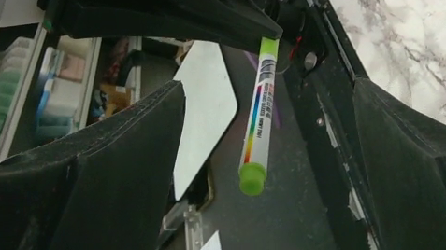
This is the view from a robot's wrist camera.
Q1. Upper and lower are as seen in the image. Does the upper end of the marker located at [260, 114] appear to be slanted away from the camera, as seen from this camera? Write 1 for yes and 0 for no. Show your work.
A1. Ends: upper [269, 38]; lower [251, 195]
Axis, lower to upper (right, down, forward): [0.15, -0.62, 0.77]
Result: 1

